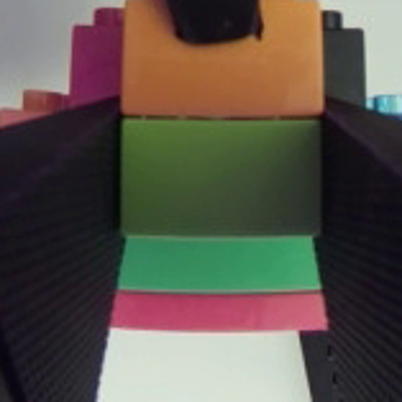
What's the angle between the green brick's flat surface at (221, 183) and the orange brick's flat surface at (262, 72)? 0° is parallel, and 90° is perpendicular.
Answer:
9 degrees.
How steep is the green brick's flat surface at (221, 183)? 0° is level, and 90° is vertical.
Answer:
39 degrees.
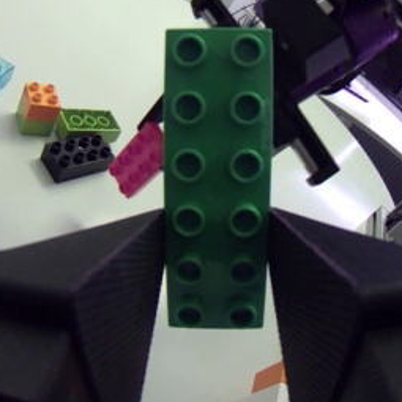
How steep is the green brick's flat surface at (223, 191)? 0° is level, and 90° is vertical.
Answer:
65 degrees.
